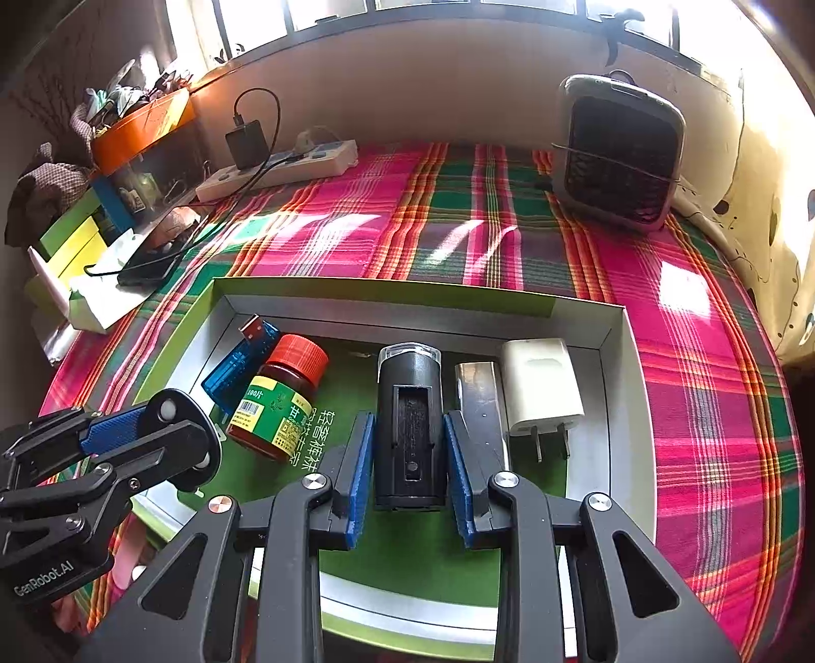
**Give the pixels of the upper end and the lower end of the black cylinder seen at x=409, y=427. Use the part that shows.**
x=408, y=344 and x=411, y=509

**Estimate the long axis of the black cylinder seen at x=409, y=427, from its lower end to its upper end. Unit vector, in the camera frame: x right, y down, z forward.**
(-0.02, -0.84, 0.55)

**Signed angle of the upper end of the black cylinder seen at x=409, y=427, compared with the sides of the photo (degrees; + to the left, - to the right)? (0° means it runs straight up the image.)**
1

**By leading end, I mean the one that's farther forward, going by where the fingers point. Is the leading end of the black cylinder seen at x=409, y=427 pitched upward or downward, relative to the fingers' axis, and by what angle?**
44° up.

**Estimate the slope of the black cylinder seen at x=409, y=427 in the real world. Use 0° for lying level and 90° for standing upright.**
6°.

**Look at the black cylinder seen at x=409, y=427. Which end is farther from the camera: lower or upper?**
Upper.

